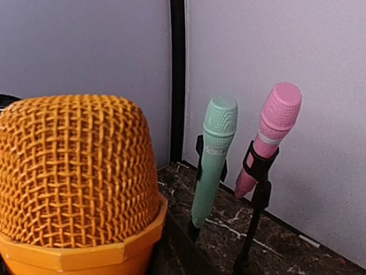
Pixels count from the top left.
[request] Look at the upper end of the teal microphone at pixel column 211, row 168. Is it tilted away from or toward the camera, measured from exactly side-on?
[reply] Toward
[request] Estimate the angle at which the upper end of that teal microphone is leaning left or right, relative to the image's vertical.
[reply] 13° right
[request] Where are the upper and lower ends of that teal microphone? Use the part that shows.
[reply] column 225, row 95 and column 192, row 240
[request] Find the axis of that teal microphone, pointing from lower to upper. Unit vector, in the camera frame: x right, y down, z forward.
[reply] [0.09, -0.81, -0.59]
